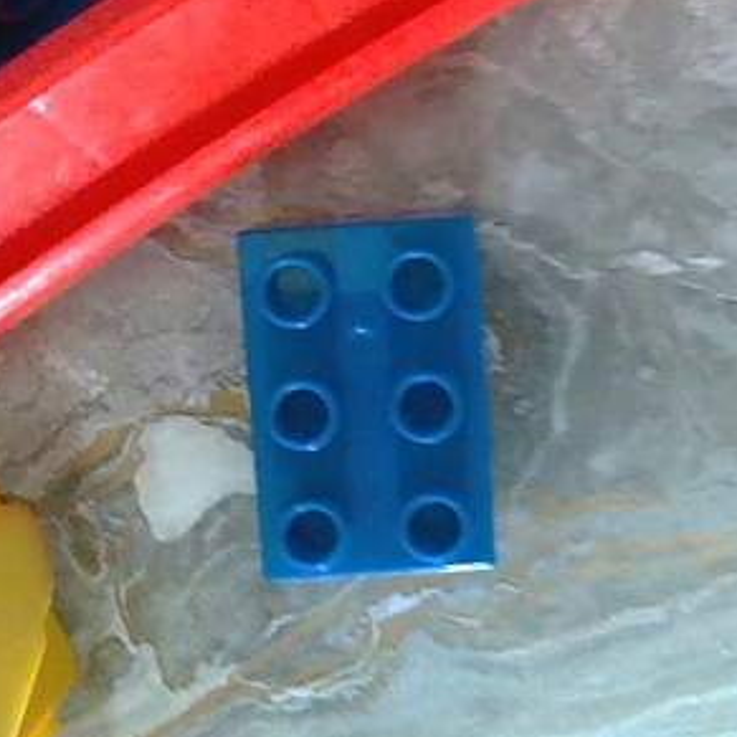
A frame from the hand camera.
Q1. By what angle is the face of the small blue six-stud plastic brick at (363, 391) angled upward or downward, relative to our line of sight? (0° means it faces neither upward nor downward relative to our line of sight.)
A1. 14 degrees downward

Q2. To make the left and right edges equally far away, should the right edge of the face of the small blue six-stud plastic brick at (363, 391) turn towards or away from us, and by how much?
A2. turn it 4 degrees away from us

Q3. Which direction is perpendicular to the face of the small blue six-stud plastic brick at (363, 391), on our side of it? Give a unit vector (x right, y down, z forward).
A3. (-0.07, 0.22, -0.97)

